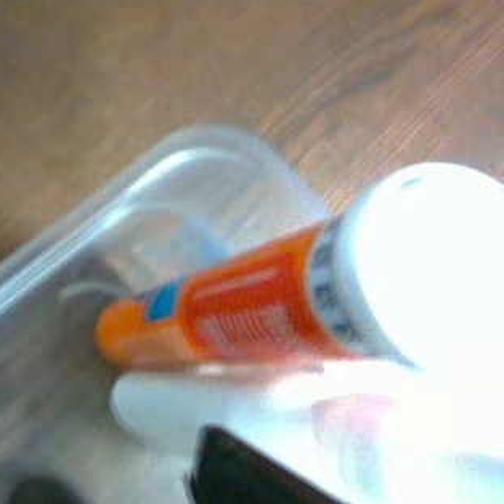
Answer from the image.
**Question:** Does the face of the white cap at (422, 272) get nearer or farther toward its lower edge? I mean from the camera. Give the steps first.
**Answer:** Normal (right, down, forward): x=0.54, y=-0.18, z=-0.82
Result: Nearer

